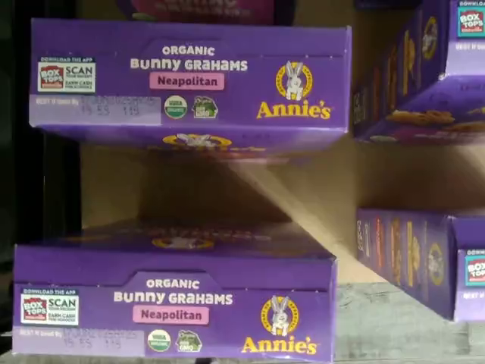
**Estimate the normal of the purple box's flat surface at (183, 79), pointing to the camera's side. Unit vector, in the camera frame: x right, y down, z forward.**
(-0.04, 0.04, -1.00)

